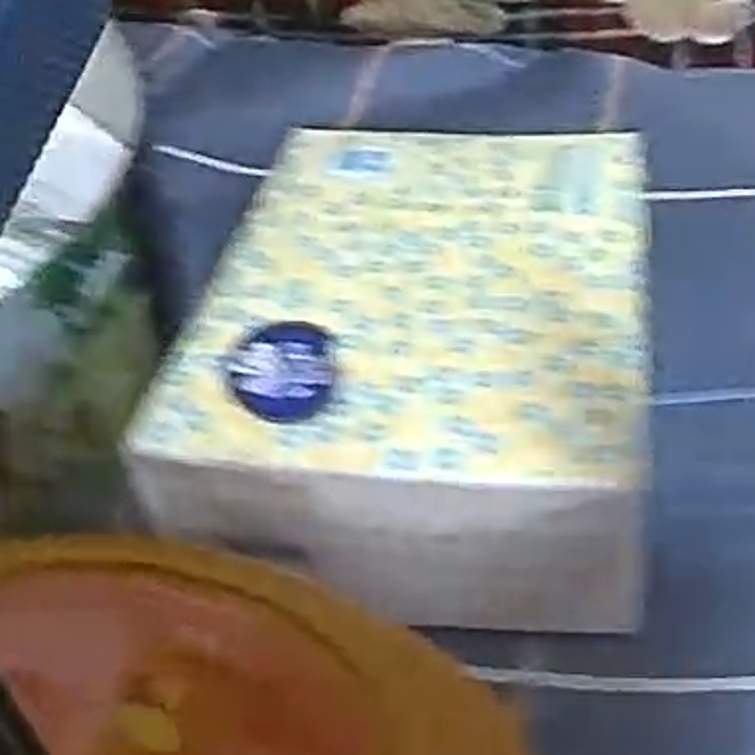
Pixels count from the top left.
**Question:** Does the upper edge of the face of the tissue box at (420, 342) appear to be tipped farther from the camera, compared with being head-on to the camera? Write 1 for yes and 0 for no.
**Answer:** 1

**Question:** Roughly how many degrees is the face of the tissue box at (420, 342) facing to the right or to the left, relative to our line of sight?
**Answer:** to the left by 6 degrees

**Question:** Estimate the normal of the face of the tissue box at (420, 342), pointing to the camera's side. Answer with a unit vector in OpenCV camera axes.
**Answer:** (-0.09, -0.73, -0.68)

